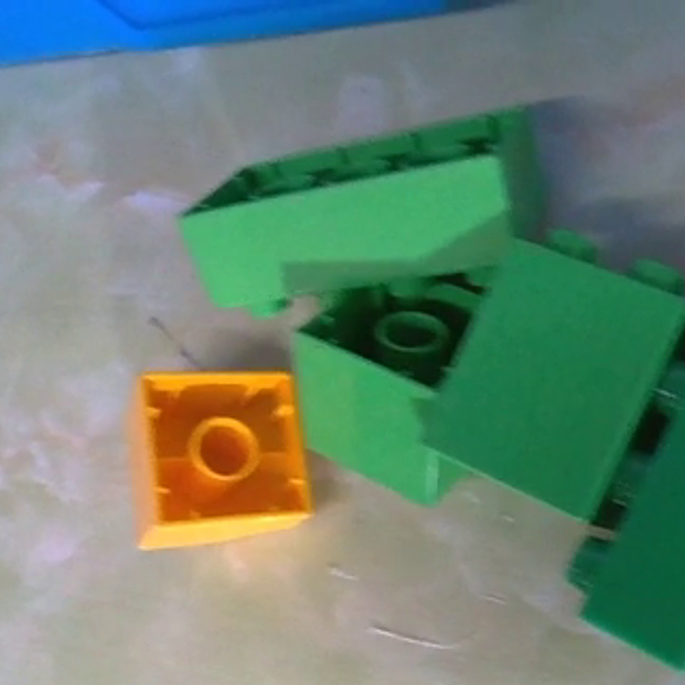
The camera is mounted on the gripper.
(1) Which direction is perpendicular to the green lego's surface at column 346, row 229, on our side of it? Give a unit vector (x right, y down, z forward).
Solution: x=-0.39, y=0.37, z=-0.85
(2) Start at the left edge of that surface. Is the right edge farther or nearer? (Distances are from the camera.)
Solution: nearer
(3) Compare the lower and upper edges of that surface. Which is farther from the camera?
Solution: lower
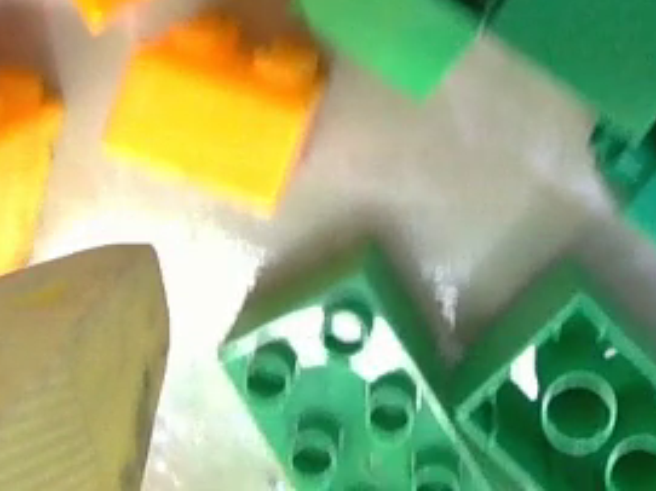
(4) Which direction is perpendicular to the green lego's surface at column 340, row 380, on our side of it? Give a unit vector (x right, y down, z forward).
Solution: x=-0.15, y=0.31, z=-0.94
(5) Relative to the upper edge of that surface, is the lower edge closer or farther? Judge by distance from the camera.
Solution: farther
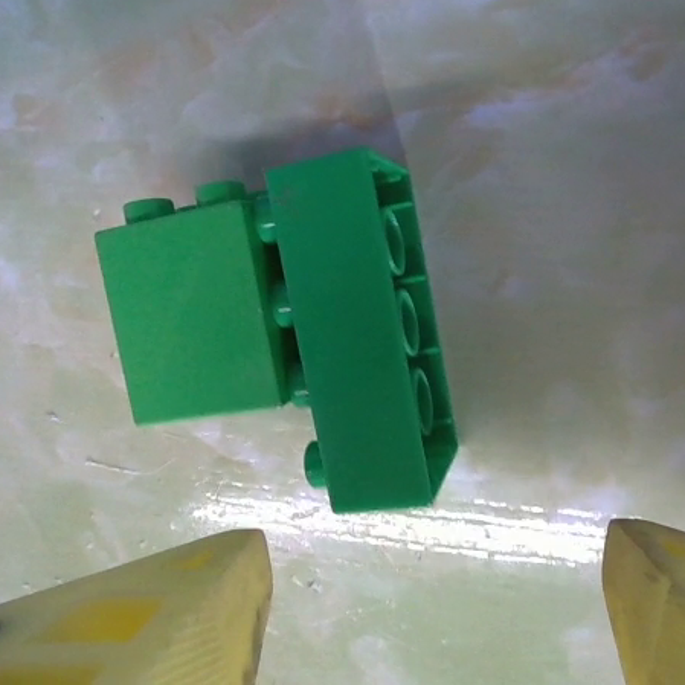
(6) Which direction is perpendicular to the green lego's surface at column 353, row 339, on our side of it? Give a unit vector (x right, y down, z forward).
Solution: x=-0.33, y=0.14, z=-0.93
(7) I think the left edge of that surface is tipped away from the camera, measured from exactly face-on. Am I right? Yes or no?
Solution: yes
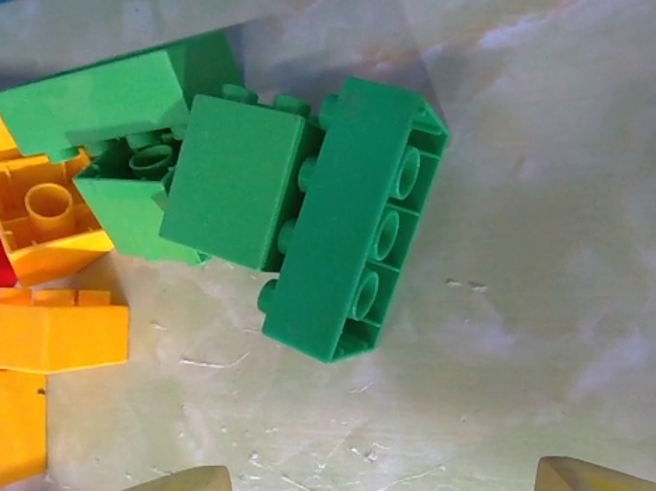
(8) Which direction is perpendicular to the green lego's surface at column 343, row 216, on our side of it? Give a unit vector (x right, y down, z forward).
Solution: x=-0.40, y=-0.08, z=-0.91
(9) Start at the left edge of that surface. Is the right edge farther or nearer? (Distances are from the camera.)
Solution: nearer
